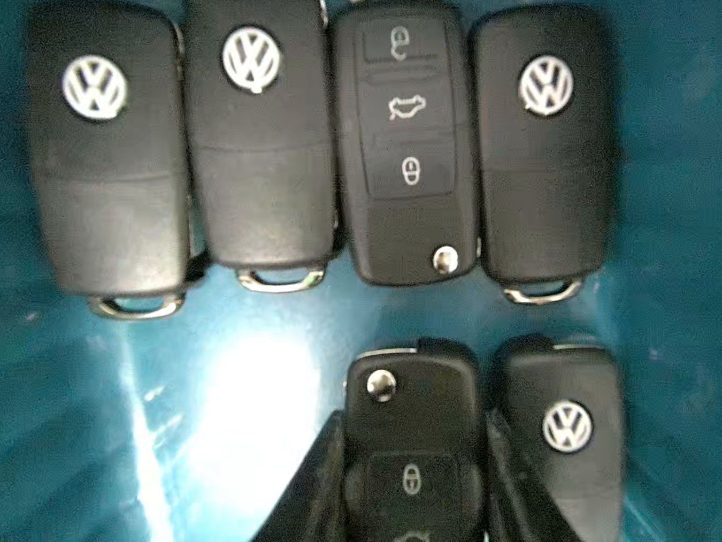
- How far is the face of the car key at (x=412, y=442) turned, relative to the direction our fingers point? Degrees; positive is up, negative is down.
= 42
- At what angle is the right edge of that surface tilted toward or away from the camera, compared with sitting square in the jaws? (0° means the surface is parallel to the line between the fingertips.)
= Away from the camera by 1 deg
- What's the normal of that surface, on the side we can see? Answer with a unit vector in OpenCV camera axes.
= x=-0.17, y=-0.14, z=-0.97
